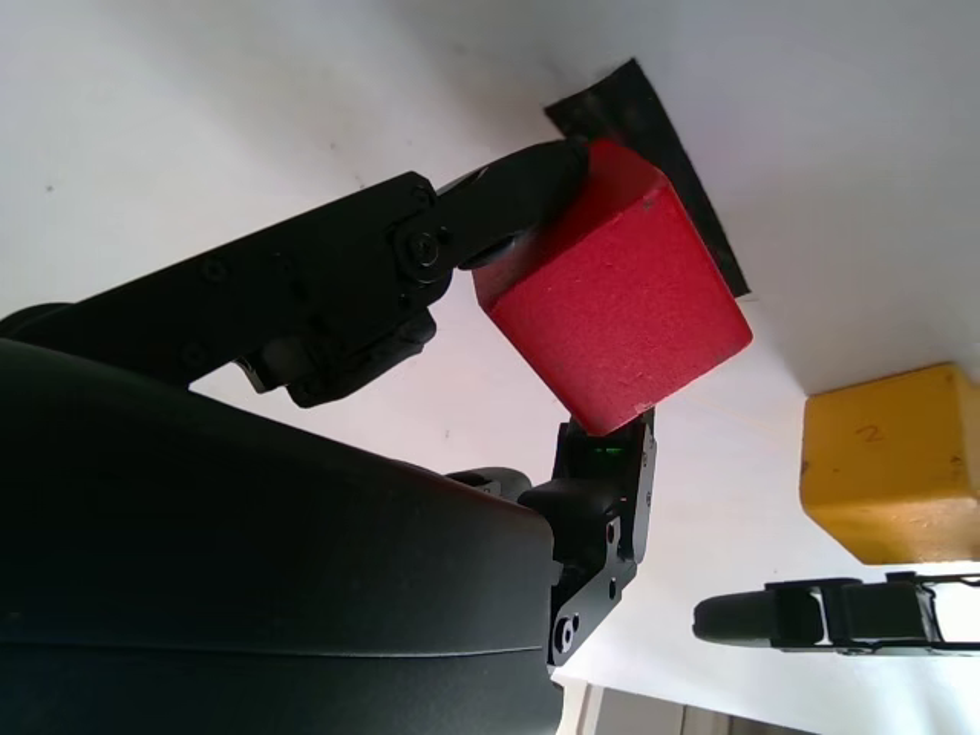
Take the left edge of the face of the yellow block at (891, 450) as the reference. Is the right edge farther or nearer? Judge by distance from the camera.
nearer

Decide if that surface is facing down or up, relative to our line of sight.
up

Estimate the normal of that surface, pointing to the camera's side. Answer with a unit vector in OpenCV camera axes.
[-0.74, -0.55, -0.40]

